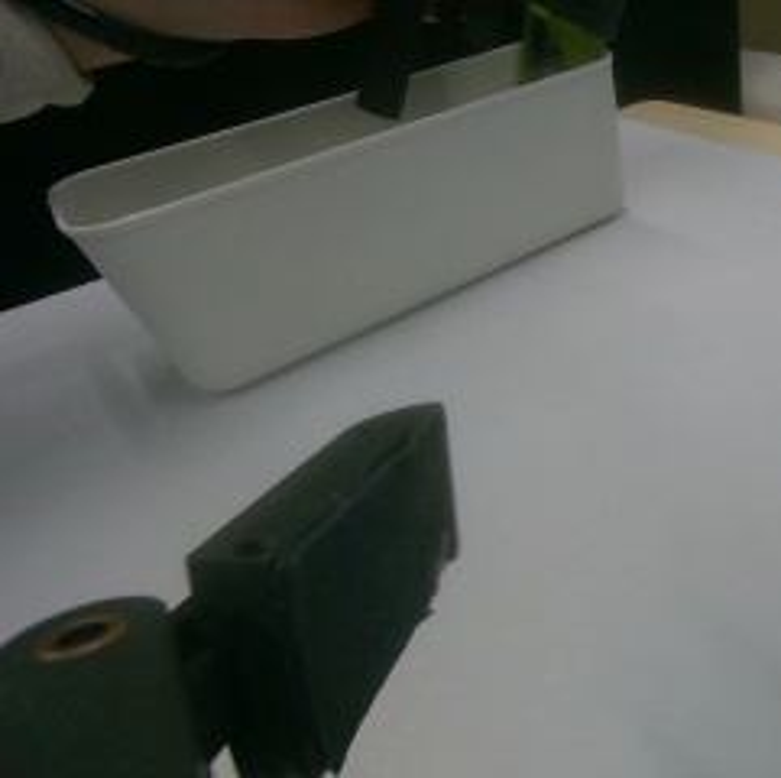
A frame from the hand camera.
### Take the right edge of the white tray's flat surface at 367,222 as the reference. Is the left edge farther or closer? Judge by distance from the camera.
Closer

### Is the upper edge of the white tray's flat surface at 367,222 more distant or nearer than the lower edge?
Nearer

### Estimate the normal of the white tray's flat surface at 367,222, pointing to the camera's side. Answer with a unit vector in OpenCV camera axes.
x=0.34, y=0.44, z=-0.83

